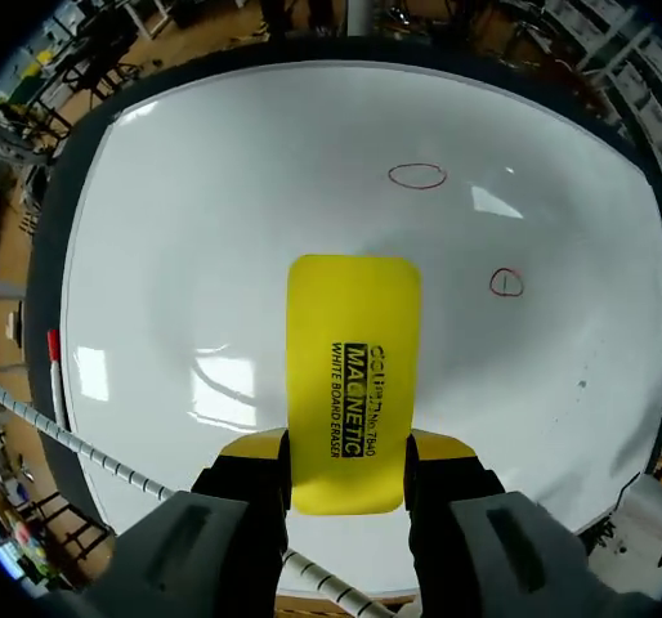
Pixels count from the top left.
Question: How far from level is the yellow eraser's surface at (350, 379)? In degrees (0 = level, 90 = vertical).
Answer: 5 degrees

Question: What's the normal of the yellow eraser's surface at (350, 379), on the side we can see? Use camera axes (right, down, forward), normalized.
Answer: (0.04, -0.07, -1.00)

